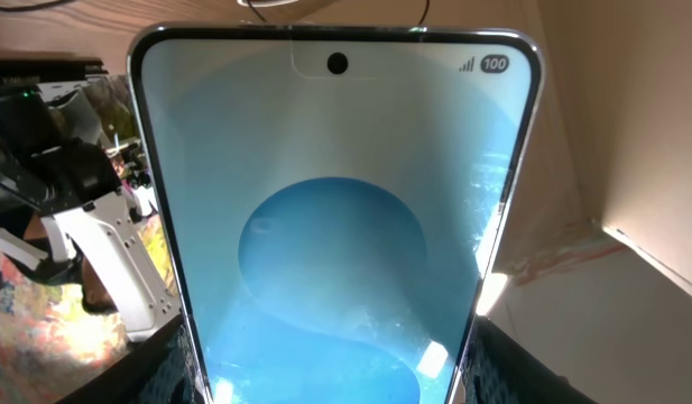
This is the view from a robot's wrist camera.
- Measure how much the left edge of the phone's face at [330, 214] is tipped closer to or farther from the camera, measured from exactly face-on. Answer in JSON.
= {"direction": "closer", "degrees": 1}
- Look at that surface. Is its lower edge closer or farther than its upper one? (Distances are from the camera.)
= Farther.
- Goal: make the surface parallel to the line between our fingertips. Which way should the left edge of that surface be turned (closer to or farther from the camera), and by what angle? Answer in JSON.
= {"turn": "farther", "degrees": 2}
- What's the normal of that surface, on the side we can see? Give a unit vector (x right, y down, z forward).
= (0.06, 0.41, -0.91)
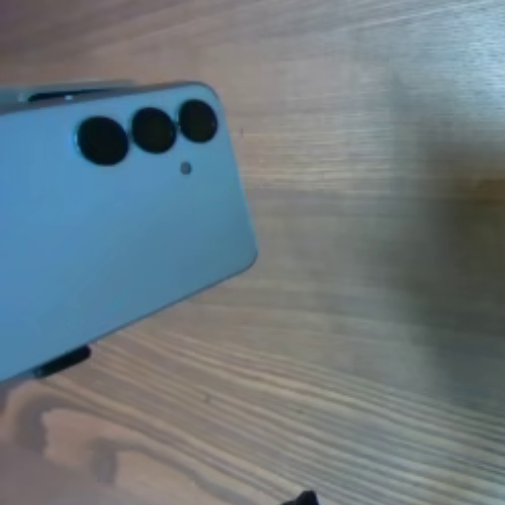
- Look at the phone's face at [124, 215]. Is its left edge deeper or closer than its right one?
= Closer.
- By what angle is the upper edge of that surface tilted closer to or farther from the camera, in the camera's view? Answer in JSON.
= {"direction": "closer", "degrees": 6}
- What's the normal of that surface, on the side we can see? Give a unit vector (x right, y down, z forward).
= (0.64, 0.11, -0.76)
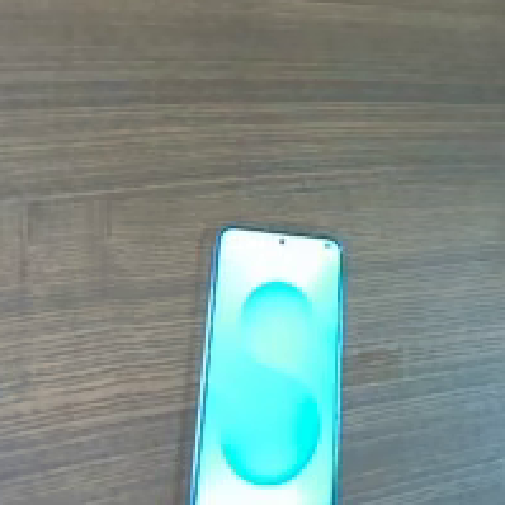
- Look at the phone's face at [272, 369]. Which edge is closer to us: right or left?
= Left.
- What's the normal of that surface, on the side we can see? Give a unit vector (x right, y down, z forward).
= (0.29, -0.16, -0.94)
